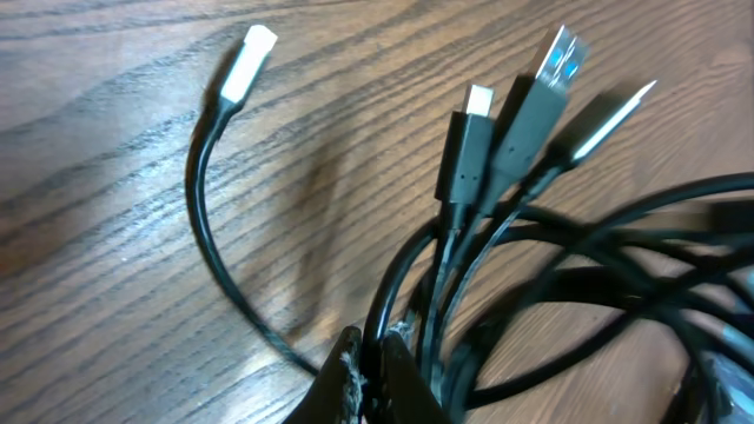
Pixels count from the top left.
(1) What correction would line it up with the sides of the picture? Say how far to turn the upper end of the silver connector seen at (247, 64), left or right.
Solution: Turn it left by 26°
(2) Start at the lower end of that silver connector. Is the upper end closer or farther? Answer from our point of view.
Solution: Farther
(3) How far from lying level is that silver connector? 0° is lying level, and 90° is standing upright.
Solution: 1°
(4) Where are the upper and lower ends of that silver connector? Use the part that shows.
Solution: (265, 27) and (229, 101)
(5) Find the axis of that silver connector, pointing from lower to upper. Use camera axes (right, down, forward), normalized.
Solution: [0.32, -0.92, 0.22]
